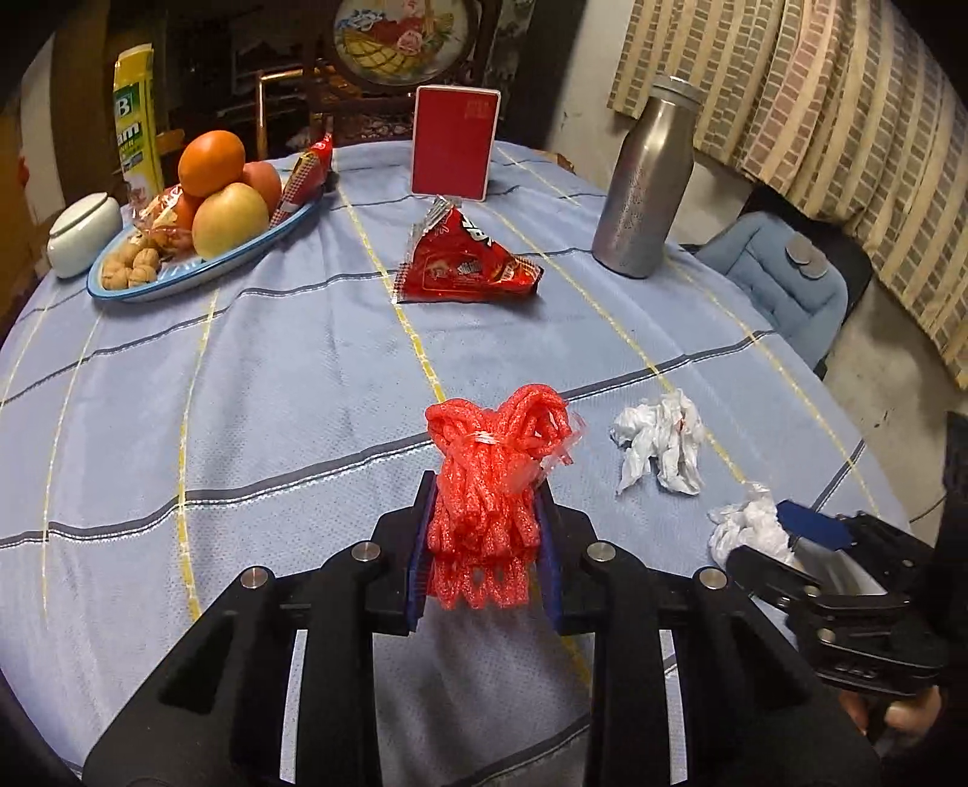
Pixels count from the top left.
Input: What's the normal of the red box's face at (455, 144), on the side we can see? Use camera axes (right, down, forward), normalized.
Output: [-0.03, 0.75, -0.66]
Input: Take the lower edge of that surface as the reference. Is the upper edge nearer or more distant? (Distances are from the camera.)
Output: Nearer
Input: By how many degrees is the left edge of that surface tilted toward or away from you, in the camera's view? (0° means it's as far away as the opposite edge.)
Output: 5 deg away
